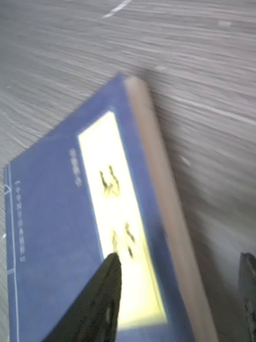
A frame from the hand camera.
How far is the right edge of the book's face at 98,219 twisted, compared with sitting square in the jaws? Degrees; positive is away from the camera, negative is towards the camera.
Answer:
-29
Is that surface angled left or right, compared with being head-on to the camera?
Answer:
left
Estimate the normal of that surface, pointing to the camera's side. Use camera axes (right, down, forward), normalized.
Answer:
[-0.64, -0.02, -0.77]
